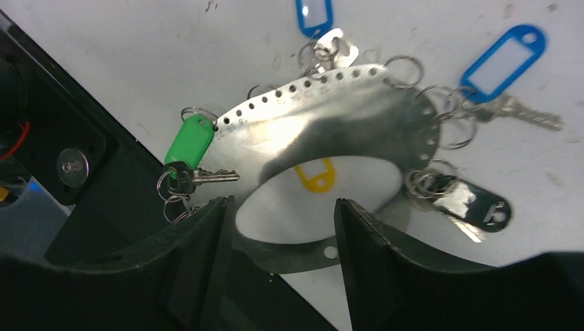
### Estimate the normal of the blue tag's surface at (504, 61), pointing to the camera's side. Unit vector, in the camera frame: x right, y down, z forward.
(-0.22, 0.08, -0.97)

